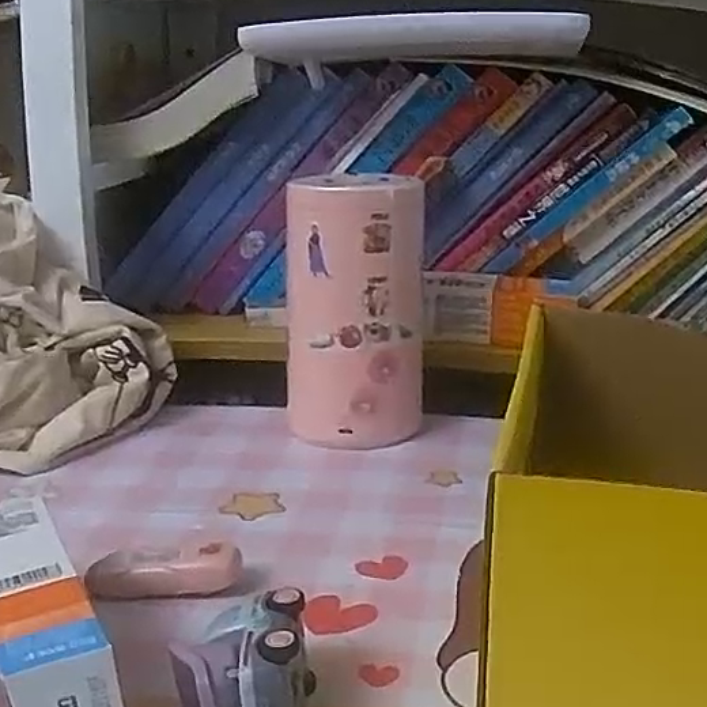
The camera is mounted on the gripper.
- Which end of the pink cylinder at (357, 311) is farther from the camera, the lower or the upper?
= Lower.
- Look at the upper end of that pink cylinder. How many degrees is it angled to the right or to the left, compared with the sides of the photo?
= Right by 2°.
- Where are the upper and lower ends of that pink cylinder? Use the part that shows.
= (363, 175) and (353, 448)
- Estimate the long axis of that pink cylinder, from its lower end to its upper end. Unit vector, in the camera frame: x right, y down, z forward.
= x=0.02, y=-0.96, z=-0.27
